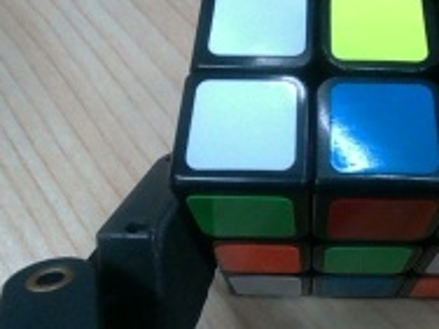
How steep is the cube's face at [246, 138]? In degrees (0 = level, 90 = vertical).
2°
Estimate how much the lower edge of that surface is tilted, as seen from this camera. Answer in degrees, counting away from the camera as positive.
-30
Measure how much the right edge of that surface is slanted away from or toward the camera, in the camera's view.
8° toward
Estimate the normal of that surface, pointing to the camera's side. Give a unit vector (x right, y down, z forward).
[-0.16, -0.45, -0.88]
